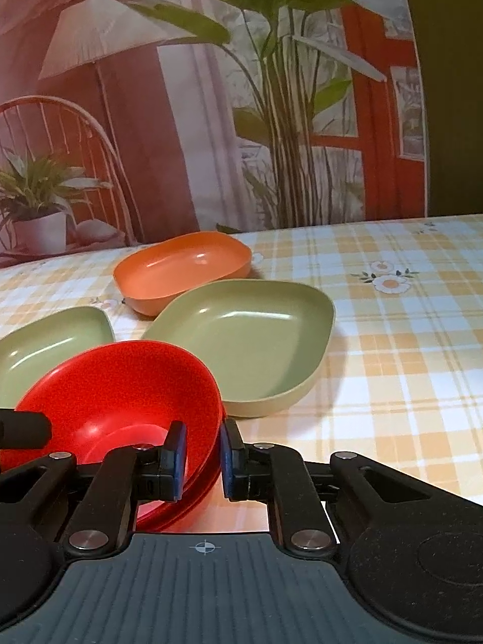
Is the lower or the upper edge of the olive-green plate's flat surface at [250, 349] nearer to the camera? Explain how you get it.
Normal (right, down, forward): [-0.19, -0.75, -0.63]
Result: The lower edge
